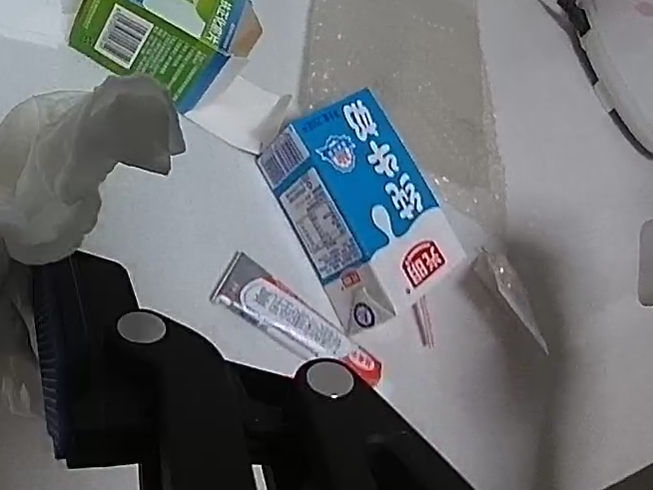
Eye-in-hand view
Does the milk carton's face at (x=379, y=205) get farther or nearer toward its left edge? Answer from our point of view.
Nearer.
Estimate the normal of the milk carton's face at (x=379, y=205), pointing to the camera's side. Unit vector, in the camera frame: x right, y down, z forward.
(0.56, -0.33, -0.76)
